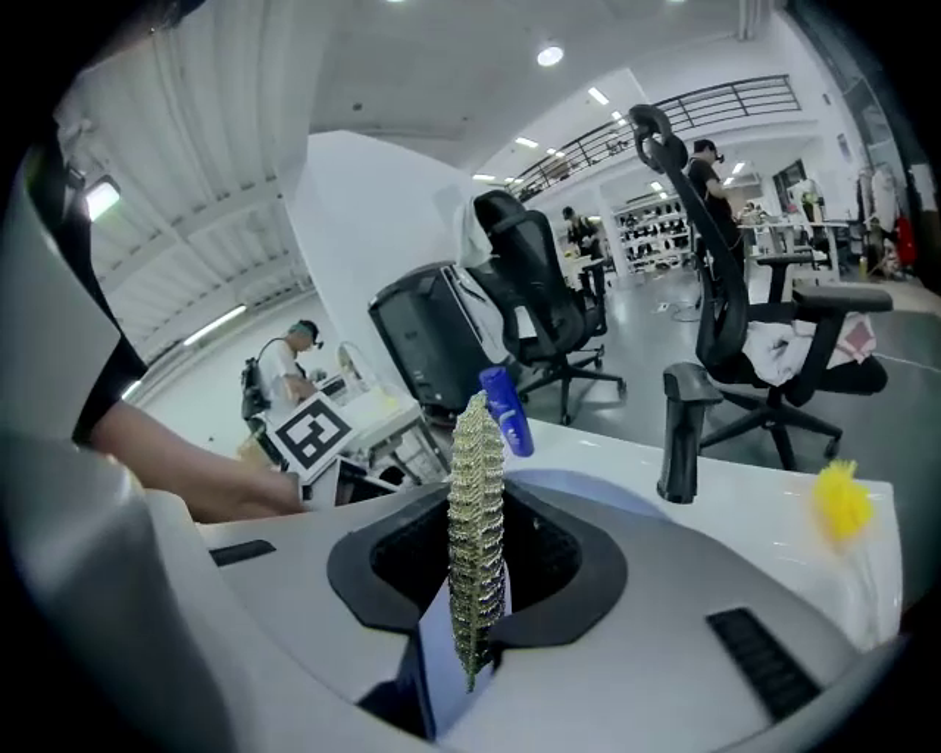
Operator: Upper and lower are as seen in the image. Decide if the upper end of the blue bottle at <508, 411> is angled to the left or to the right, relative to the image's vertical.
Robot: Left
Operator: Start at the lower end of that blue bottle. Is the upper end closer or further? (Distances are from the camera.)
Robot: Closer
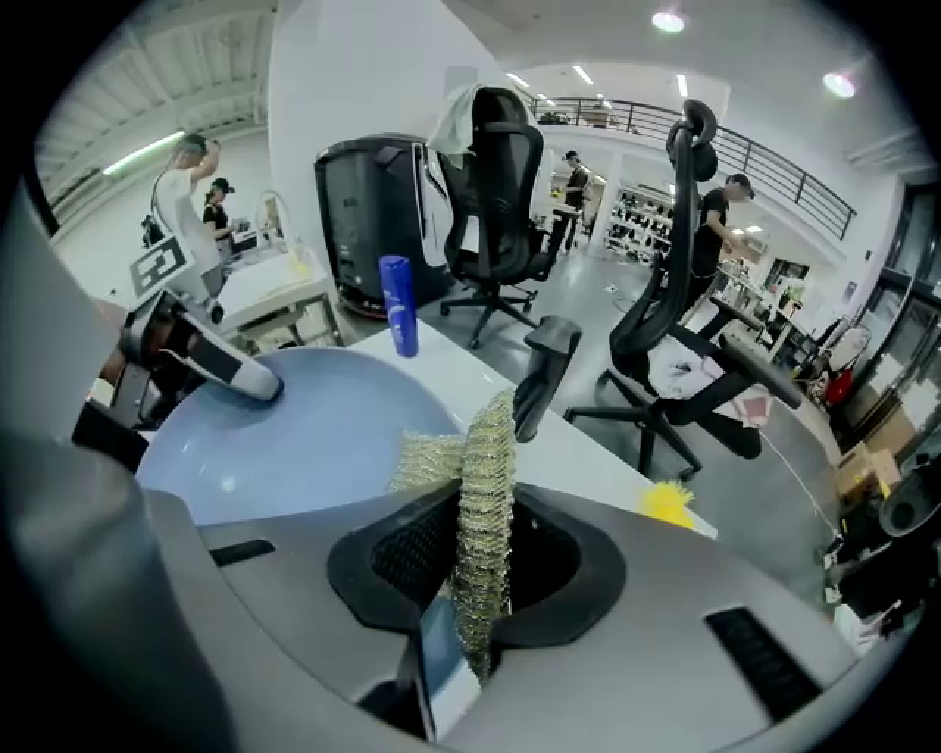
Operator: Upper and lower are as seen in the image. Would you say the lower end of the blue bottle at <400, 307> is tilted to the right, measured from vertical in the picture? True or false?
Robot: True
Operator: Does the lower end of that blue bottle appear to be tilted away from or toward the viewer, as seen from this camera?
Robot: Away
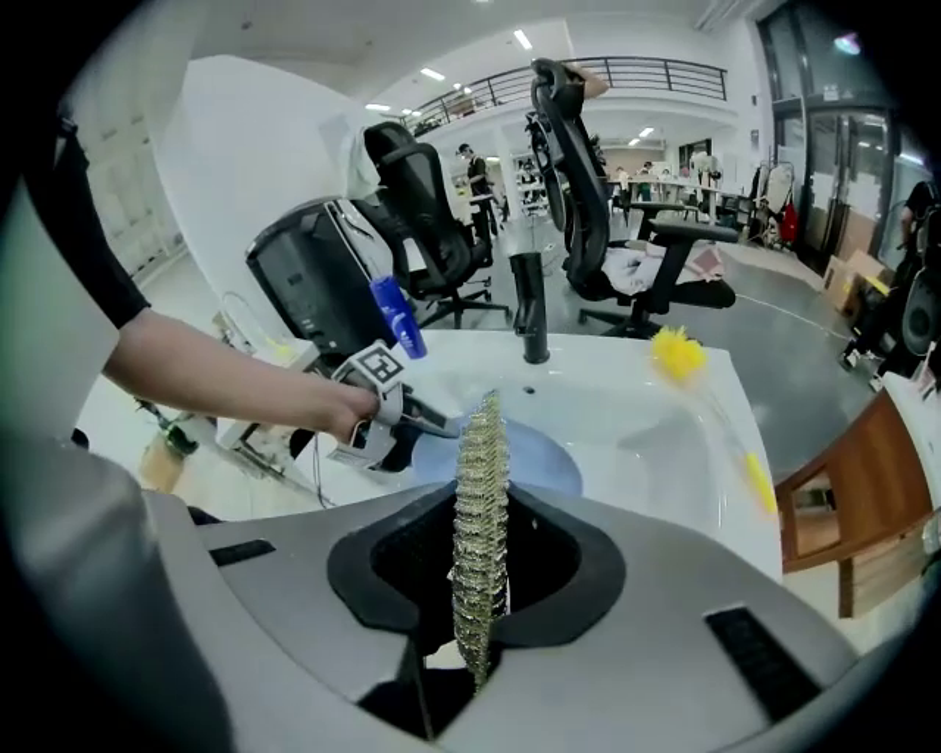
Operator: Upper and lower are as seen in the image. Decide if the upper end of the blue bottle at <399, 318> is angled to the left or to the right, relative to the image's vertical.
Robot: Left
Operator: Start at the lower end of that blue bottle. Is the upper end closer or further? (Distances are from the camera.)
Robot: Closer
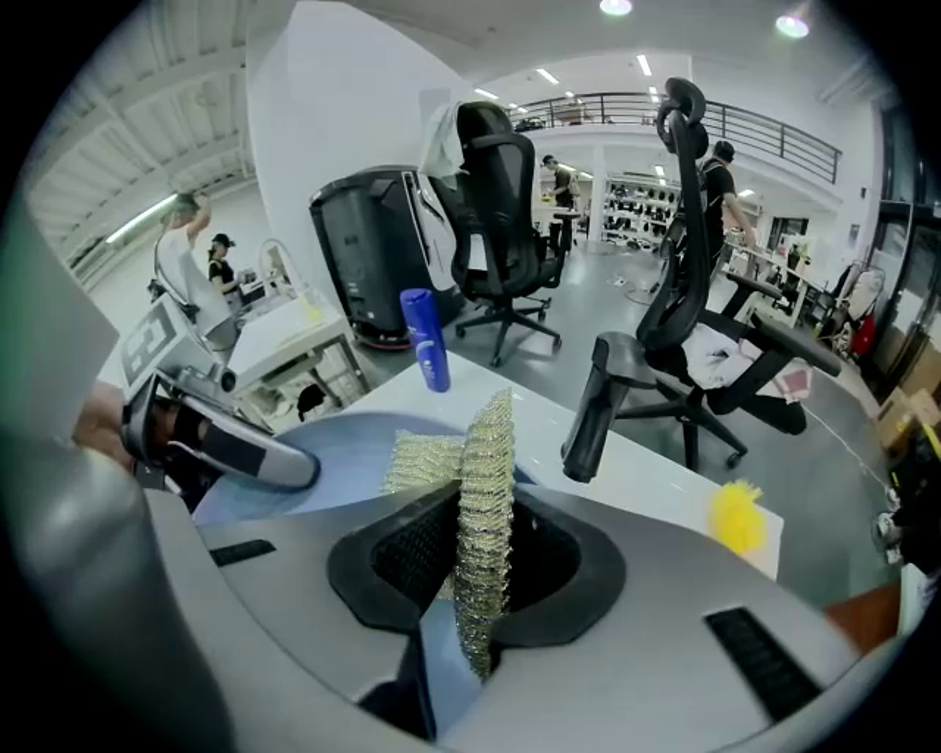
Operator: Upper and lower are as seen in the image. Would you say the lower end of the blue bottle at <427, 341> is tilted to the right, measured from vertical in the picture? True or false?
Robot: True
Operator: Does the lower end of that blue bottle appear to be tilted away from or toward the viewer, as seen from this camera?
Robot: Away
